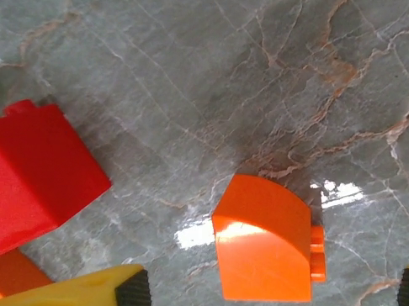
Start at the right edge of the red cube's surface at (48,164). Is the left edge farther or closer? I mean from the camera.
Closer.
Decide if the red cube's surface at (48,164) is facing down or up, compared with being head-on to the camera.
Up.
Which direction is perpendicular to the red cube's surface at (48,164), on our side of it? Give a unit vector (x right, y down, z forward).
x=0.84, y=-0.33, z=-0.44
